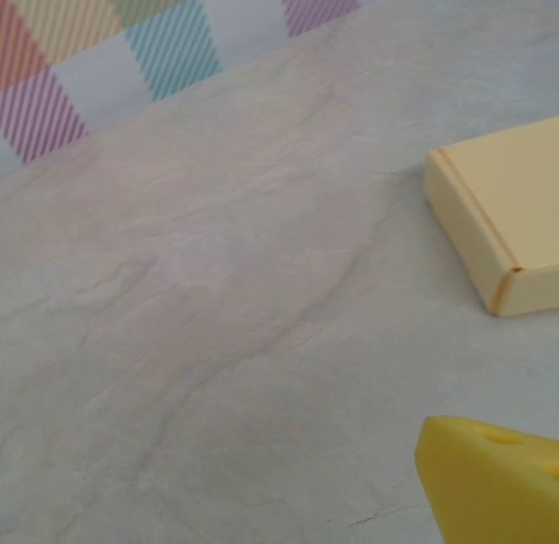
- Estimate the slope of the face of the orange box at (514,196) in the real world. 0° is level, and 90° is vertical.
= 1 degree
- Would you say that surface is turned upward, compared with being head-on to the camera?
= Yes
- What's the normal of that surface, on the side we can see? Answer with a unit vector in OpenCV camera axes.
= [-0.18, -0.60, -0.78]
